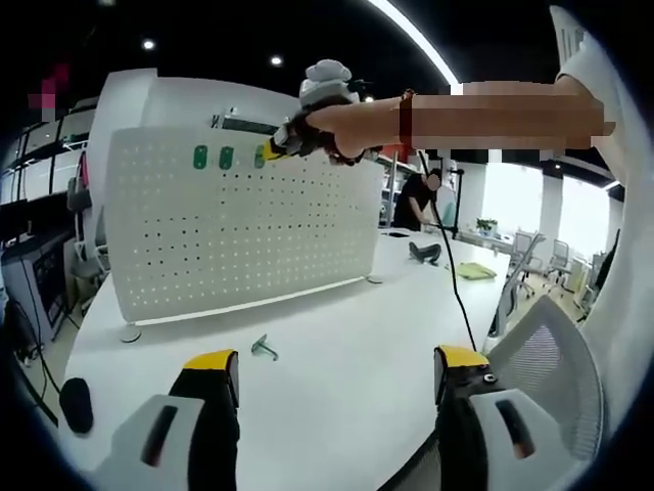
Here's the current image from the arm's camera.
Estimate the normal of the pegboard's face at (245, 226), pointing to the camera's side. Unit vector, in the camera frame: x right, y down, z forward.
x=0.63, y=0.23, z=-0.74

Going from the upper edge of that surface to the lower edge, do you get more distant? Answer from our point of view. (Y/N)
Y

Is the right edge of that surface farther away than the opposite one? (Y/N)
Y

